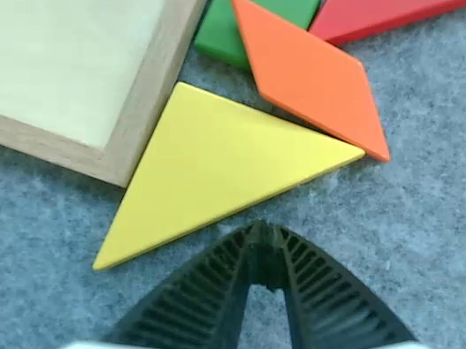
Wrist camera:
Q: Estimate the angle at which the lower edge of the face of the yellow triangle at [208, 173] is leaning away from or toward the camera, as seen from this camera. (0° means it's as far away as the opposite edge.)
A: 8 degrees toward
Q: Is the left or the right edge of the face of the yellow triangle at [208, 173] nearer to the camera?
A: Right
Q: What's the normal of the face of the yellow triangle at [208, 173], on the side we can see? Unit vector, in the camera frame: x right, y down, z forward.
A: (-0.19, -0.14, -0.97)
